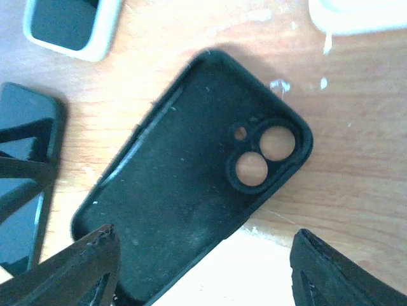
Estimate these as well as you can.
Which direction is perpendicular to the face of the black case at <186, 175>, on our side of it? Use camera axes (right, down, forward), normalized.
[-0.39, 0.02, -0.92]

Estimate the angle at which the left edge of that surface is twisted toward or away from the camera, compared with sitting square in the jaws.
away from the camera by 22°

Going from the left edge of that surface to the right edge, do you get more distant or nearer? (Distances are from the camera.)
nearer

